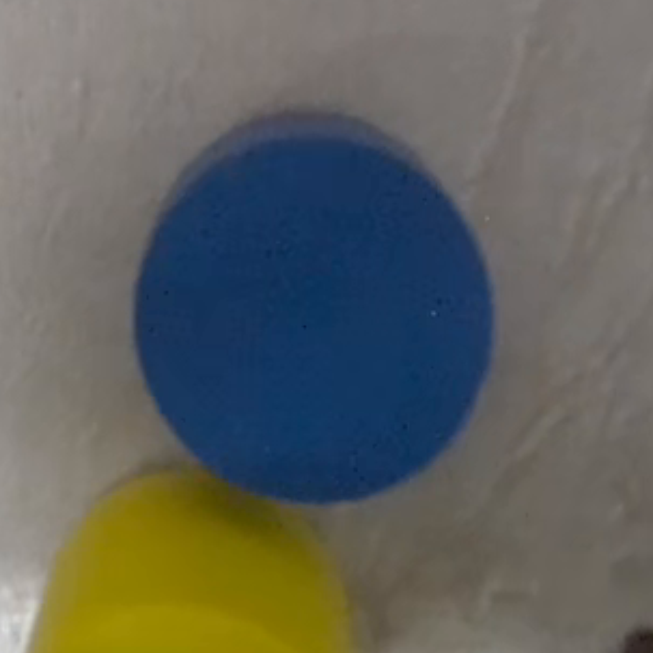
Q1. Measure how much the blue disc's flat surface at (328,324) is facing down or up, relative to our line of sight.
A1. down by 14°

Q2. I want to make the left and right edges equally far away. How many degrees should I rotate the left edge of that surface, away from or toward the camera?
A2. turn it away from the camera by 1°

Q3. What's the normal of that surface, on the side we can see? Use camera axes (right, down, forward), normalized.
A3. (0.02, 0.24, -0.97)

